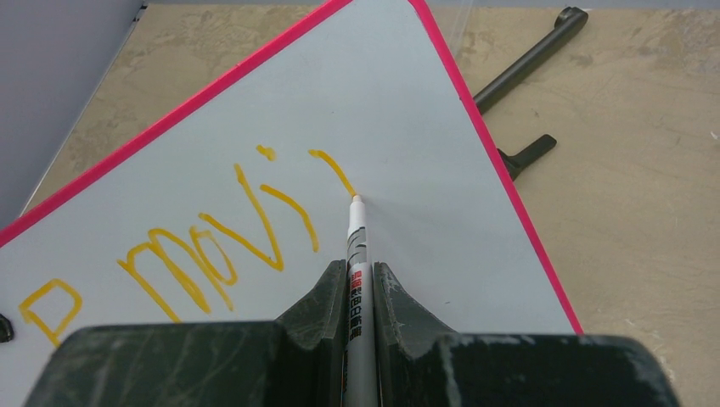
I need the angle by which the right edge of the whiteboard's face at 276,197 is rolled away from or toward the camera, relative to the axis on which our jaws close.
7° away

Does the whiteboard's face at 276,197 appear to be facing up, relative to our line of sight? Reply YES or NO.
NO

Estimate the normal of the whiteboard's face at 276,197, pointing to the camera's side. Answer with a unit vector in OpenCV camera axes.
x=0.10, y=0.30, z=-0.95

